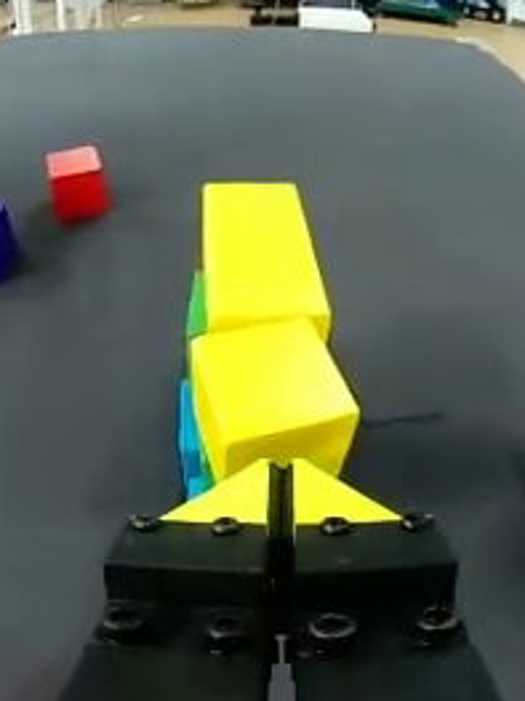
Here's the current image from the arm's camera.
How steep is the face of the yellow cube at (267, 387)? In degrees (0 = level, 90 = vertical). 10°
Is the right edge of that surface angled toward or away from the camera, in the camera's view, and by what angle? 4° away from the camera
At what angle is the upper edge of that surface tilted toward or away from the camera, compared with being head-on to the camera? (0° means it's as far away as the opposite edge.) 48° away from the camera
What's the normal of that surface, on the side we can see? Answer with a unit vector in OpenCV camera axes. x=0.04, y=-0.79, z=-0.61
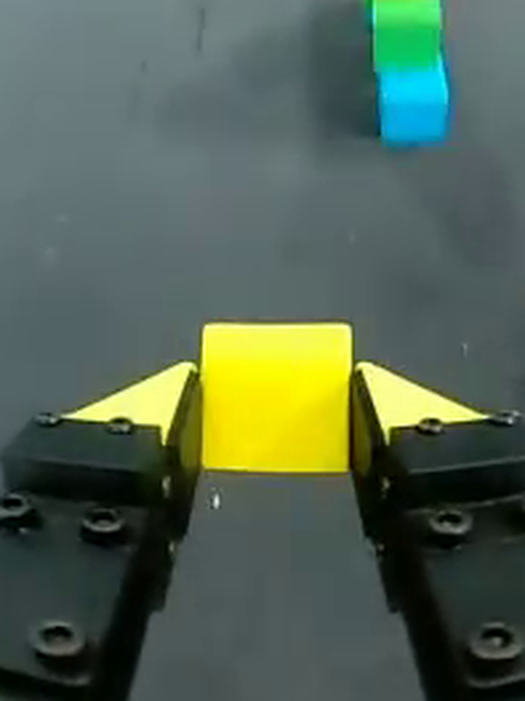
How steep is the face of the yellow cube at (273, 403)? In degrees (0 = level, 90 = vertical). 12°
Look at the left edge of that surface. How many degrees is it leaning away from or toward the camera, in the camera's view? 2° away from the camera
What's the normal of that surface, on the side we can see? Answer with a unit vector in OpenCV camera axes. x=-0.05, y=-0.08, z=-1.00
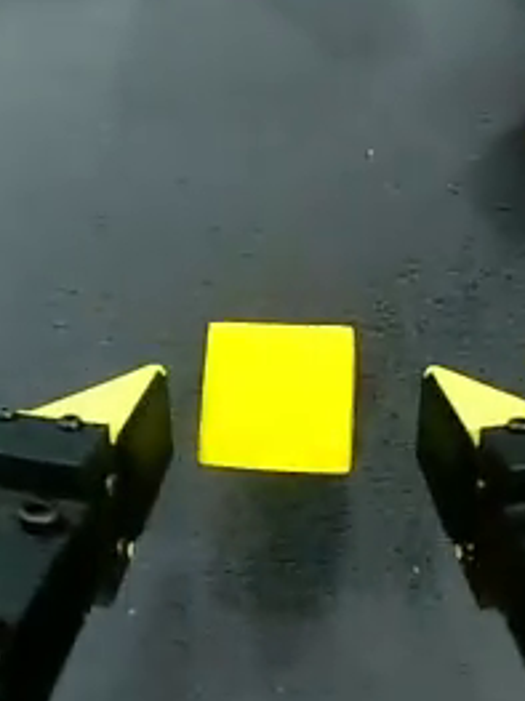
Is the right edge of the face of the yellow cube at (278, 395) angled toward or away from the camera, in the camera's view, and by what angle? 8° toward the camera
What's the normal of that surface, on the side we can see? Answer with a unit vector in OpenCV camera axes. x=-0.17, y=-0.18, z=-0.97
